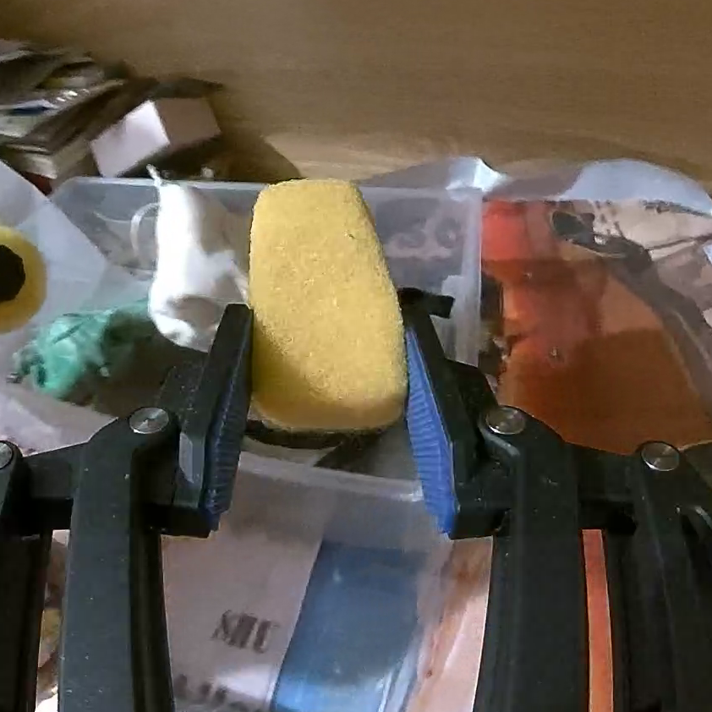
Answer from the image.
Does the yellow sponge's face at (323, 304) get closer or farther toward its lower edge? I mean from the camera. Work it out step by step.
Normal (right, down, forward): [0.02, -0.47, -0.88]
Result: closer
